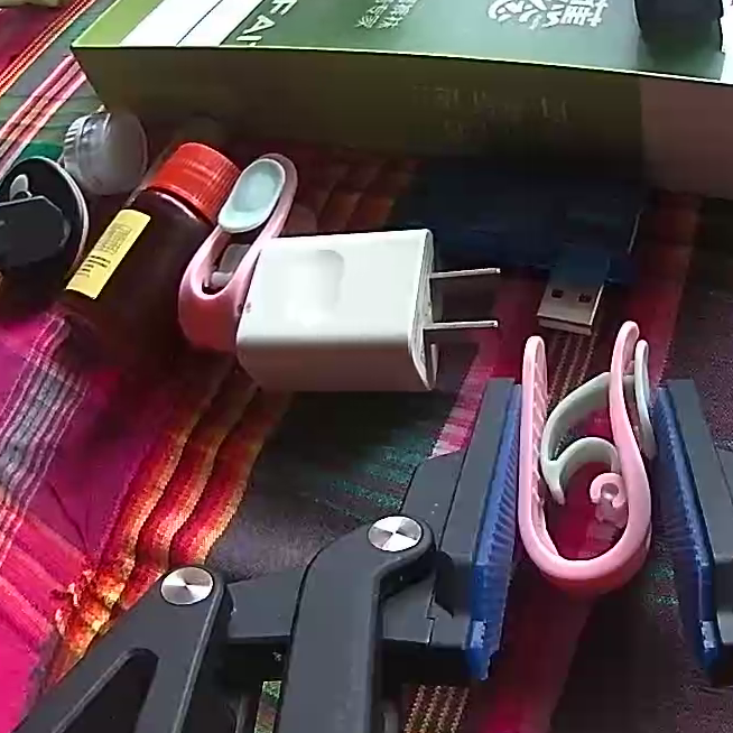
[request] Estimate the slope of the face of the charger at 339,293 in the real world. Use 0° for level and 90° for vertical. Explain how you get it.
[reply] Normal (right, down, forward): [-0.32, -0.46, -0.83]
Up: [-0.34, -0.47, -0.81]
Result: 2 degrees
